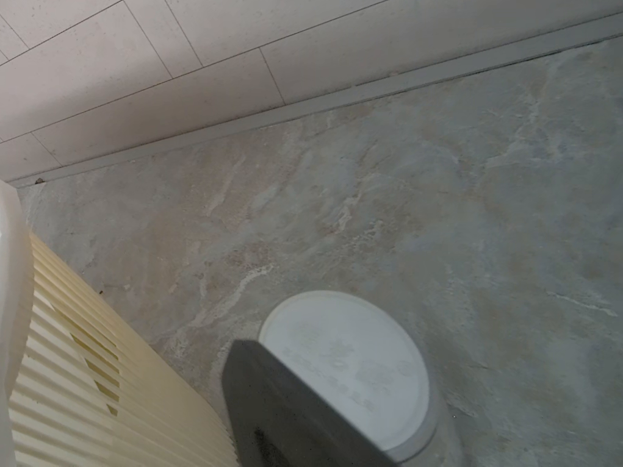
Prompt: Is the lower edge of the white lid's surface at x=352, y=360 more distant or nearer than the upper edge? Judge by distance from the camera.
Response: Nearer.

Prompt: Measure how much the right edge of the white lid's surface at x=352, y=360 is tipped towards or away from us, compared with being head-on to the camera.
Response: Towards by 9 degrees.

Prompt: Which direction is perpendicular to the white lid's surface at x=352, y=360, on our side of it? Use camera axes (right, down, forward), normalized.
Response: [-0.21, -0.39, -0.90]

